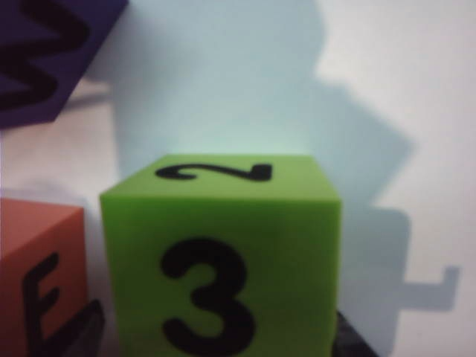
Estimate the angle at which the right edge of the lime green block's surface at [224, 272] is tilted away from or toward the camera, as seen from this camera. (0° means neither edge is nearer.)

8 degrees toward the camera

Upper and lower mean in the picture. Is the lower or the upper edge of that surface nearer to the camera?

the upper edge

